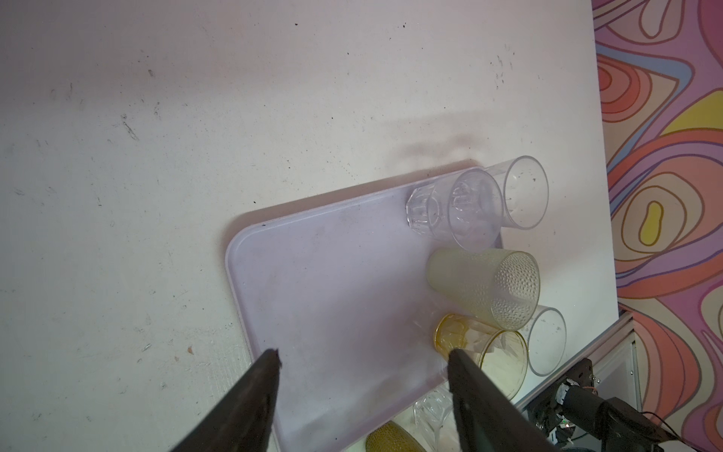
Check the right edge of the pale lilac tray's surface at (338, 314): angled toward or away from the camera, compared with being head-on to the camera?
away
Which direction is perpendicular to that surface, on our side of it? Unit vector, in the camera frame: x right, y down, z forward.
x=0.41, y=0.05, z=-0.91
